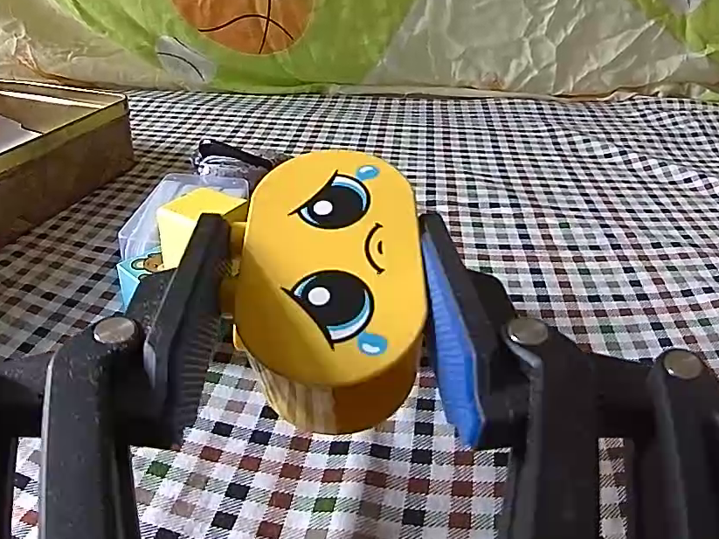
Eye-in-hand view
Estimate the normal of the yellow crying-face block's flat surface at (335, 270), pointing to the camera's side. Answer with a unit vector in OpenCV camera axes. [-0.02, -0.56, -0.83]
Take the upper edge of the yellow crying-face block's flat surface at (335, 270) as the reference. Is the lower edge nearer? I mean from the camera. Yep.
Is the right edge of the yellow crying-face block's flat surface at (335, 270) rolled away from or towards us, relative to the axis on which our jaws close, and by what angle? 5 deg towards.
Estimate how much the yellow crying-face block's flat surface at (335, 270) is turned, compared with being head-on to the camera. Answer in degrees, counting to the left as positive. 4
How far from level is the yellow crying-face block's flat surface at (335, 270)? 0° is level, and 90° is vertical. 22 deg.
